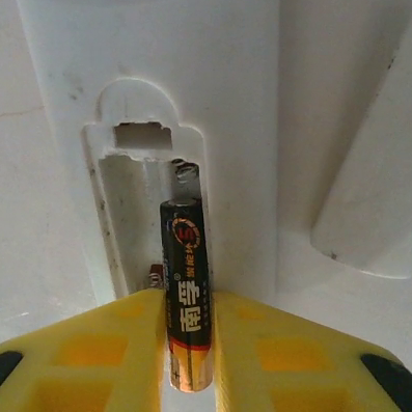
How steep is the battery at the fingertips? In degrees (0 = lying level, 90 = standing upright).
18 degrees
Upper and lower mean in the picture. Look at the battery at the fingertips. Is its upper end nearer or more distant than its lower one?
Nearer
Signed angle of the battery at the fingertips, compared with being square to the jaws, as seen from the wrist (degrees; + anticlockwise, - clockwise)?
3
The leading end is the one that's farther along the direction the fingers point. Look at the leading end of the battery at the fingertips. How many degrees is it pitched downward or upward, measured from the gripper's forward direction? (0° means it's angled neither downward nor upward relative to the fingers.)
Upward by 75 degrees
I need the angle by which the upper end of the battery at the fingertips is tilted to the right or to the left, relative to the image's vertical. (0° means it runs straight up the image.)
To the left by 3 degrees
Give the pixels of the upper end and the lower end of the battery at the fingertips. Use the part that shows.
(181, 198) and (191, 392)
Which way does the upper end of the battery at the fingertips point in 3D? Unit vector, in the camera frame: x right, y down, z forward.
(-0.03, -0.95, -0.30)
